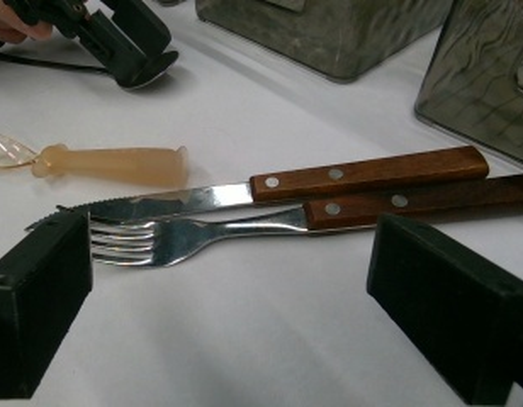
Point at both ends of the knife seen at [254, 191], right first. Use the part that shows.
[487, 159] and [60, 218]
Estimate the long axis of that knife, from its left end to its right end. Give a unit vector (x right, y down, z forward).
[0.99, -0.13, 0.01]
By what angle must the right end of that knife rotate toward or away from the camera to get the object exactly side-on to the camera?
0 degrees.
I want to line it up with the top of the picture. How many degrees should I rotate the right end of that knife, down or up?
Turn it 8 degrees down.
